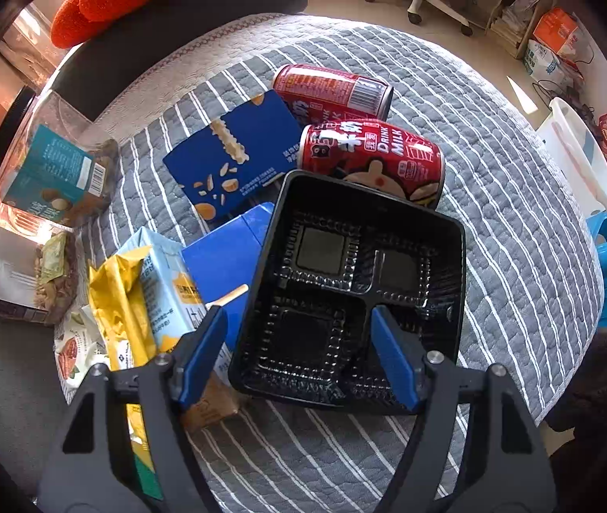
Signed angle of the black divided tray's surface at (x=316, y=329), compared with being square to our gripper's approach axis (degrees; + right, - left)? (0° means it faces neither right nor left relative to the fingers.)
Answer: 4
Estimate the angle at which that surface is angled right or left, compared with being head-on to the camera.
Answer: 9 degrees right
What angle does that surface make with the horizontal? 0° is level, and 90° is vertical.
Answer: 10 degrees
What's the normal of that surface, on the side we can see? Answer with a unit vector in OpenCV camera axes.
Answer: x=0.10, y=-0.24, z=-0.97
